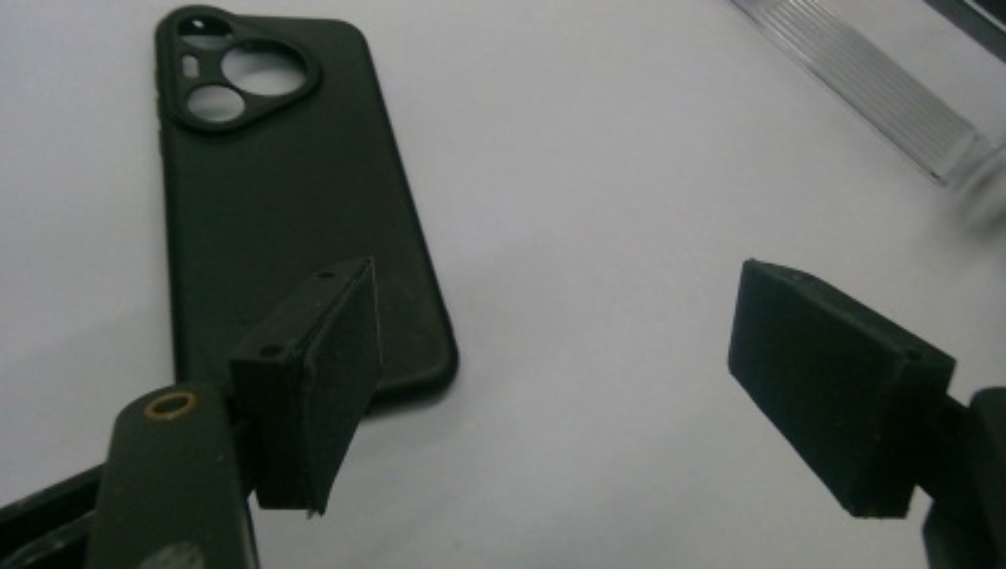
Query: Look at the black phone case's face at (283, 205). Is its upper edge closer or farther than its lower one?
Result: farther
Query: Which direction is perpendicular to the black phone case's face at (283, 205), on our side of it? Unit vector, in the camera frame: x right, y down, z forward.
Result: (0.29, -0.46, -0.84)
